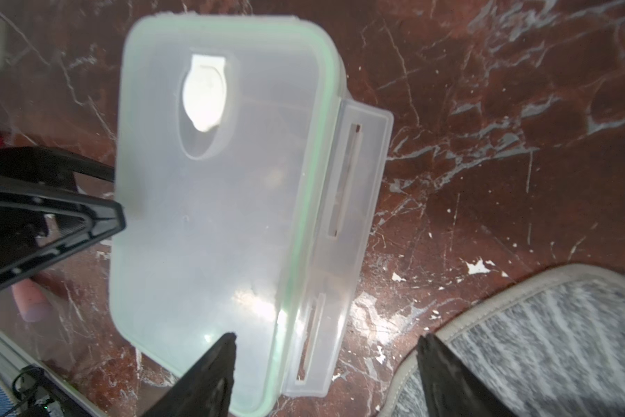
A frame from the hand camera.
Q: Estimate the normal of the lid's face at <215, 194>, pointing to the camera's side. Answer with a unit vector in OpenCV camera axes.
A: [-0.37, 0.08, -0.93]
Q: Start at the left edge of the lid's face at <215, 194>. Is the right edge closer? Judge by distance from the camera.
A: Yes
